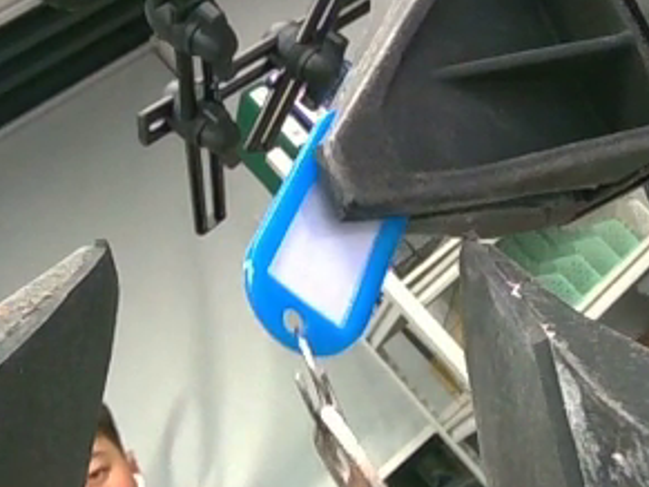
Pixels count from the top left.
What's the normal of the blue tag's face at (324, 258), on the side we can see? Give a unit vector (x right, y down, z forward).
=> (0.54, -0.37, -0.75)
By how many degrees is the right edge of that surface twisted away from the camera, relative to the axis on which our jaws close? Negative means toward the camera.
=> 33
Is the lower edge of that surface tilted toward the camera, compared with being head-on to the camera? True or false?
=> True.
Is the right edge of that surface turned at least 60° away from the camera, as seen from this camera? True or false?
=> False.
